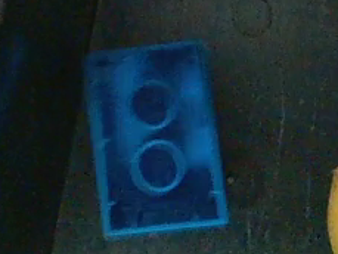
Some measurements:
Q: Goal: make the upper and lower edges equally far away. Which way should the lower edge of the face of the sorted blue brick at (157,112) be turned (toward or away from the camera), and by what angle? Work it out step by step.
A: Normal (right, down, forward): (-0.08, 0.04, -1.00)
Result: Turn it toward the camera by 1°.
